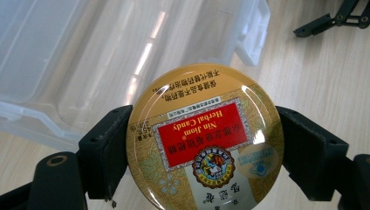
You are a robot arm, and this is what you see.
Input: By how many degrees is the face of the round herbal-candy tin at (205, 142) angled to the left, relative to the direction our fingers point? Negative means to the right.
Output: -2
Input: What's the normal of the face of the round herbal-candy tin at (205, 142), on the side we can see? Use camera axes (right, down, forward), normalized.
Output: (0.03, -0.07, -1.00)
